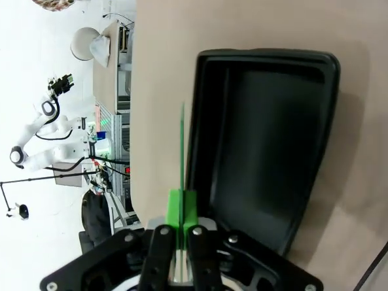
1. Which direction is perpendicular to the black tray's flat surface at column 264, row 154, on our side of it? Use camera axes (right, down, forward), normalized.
[-0.86, 0.08, -0.50]
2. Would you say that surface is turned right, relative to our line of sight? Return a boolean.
False
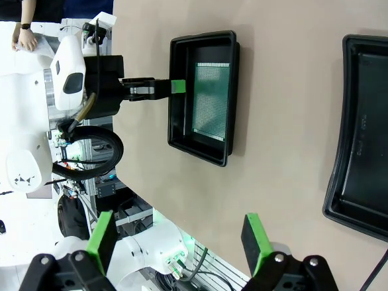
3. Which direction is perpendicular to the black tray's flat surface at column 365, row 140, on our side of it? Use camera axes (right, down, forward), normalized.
[-0.70, 0.15, -0.70]
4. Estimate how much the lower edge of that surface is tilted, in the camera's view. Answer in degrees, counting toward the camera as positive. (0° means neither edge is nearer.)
-7
